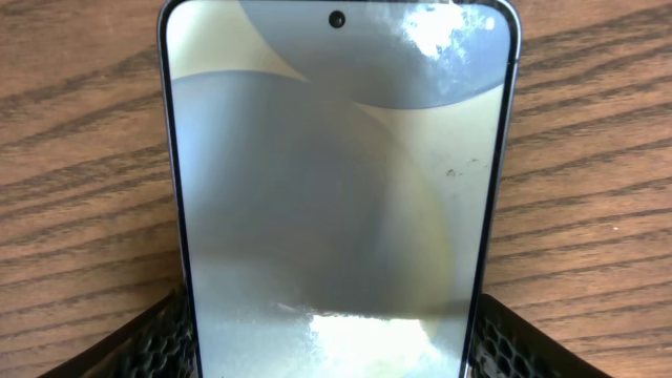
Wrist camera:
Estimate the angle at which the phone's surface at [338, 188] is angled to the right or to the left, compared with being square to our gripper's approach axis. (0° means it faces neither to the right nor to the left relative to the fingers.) 0°.
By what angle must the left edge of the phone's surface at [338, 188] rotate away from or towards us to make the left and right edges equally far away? 0°.
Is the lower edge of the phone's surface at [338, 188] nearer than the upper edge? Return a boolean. False
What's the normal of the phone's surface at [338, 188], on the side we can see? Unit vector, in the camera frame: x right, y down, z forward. [0.00, 0.28, -0.96]
